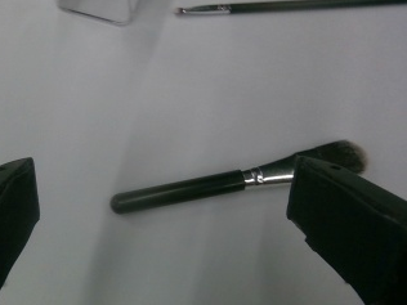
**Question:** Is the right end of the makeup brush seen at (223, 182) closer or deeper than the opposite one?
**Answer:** Deeper

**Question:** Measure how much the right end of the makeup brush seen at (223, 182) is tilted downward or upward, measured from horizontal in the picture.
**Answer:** 14 degrees up

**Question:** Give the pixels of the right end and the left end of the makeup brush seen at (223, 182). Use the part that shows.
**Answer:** (362, 147) and (111, 210)

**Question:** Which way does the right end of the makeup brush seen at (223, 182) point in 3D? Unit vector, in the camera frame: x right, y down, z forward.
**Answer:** [0.94, -0.24, 0.26]

